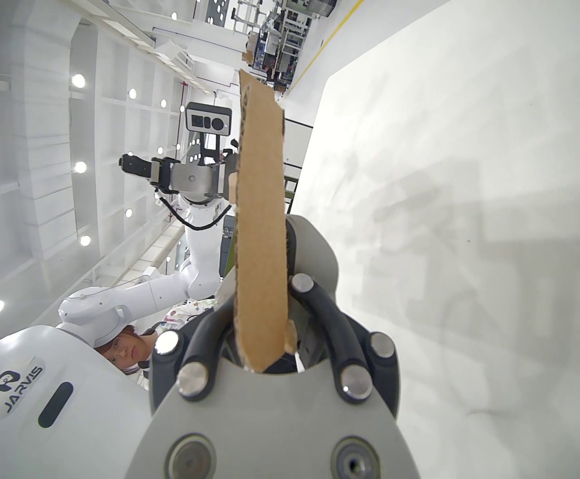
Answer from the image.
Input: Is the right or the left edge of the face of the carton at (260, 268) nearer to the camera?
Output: The left edge
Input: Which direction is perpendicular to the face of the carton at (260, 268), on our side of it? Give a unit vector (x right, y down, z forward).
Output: x=0.51, y=-0.14, z=-0.85
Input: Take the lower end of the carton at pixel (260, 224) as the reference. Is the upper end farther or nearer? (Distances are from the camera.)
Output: Farther
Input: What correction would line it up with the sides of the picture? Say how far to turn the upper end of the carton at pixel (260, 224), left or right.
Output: Turn it 1° right
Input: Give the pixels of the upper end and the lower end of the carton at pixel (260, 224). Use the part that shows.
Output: (258, 71) and (263, 372)
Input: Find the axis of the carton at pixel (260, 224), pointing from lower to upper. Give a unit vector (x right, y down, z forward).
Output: x=-0.04, y=-0.99, z=0.16
